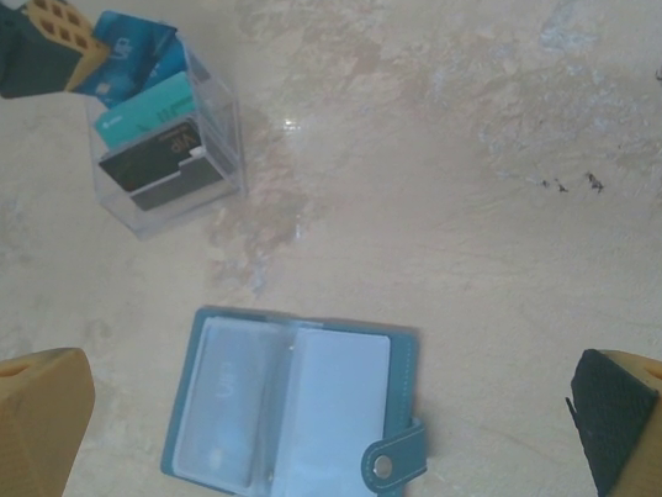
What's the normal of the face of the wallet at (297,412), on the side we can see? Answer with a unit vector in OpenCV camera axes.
[-0.40, -0.24, -0.89]
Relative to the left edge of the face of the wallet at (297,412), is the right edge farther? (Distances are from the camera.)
no
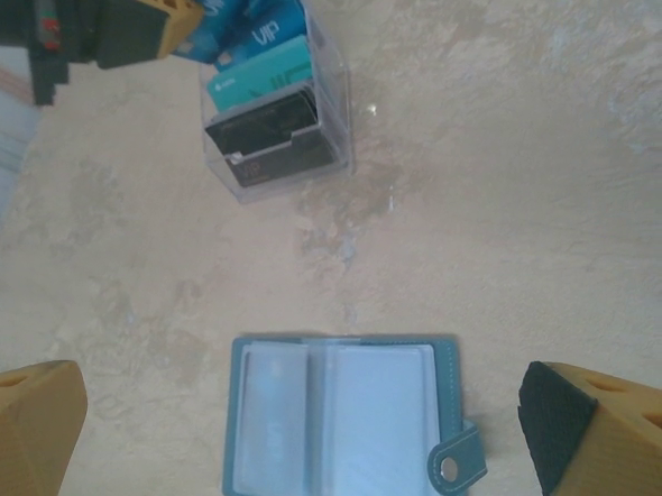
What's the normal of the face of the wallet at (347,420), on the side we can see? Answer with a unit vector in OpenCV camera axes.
[-0.46, -0.22, -0.86]
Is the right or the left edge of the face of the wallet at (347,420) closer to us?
the right edge
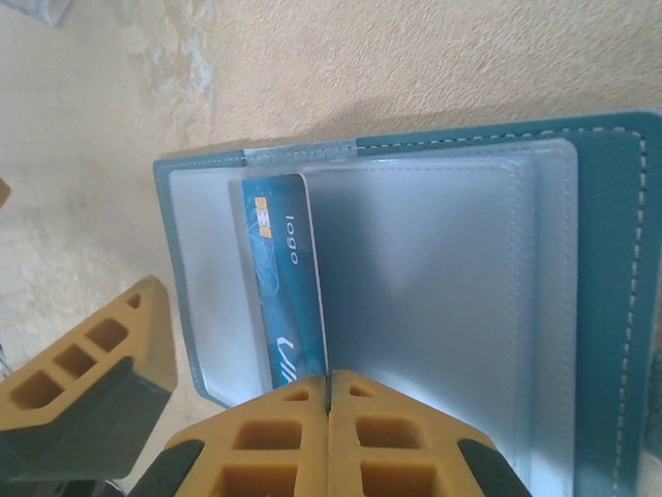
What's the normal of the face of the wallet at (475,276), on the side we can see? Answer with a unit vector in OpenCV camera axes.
[-0.63, 0.25, -0.73]
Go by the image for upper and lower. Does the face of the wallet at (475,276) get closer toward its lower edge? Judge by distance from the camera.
no
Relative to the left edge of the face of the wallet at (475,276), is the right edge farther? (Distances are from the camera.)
no
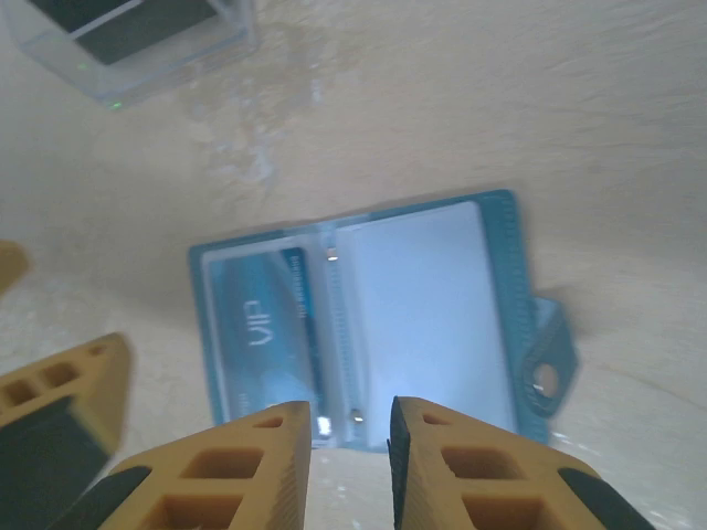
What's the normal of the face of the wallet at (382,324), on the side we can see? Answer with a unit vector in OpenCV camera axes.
[-0.35, 0.07, -0.94]
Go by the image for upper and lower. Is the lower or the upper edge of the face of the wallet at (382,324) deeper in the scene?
the lower edge
